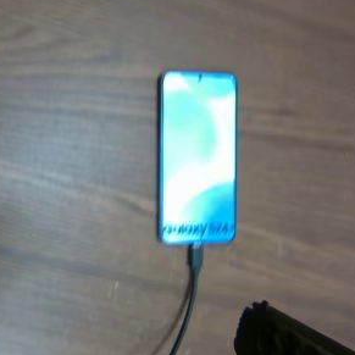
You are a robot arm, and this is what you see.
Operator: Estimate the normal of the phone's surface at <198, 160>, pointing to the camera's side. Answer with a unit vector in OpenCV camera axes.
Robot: [0.46, 0.01, -0.89]
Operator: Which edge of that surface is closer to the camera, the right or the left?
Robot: Left.
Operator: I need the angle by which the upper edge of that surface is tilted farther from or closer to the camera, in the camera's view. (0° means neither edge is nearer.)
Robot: Farther by 2 degrees.
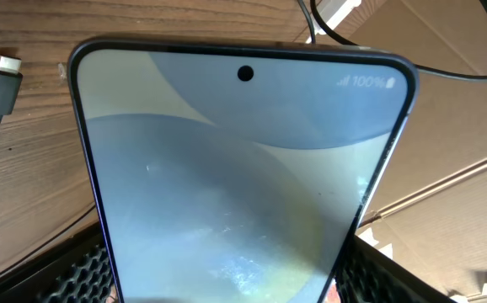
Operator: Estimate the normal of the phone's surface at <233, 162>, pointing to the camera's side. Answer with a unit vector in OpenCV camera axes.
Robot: [0.06, 0.51, -0.86]
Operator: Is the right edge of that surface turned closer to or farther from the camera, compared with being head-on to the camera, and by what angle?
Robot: Farther by 2 degrees.
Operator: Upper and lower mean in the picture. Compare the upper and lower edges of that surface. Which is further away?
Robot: Lower.
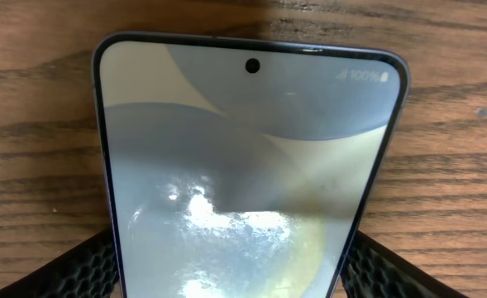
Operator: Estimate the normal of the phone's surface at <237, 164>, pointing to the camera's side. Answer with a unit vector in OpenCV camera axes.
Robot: [0.08, 0.39, -0.92]
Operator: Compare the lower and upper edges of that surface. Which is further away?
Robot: Lower.
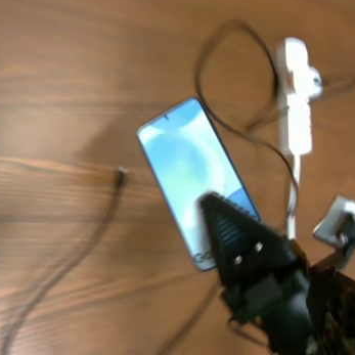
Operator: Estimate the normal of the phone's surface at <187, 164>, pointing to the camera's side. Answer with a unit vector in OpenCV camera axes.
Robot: [-0.30, -0.01, -0.95]
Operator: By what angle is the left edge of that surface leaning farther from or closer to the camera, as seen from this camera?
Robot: Farther by 16 degrees.
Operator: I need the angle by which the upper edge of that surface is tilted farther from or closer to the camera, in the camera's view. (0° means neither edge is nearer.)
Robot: Farther by 3 degrees.
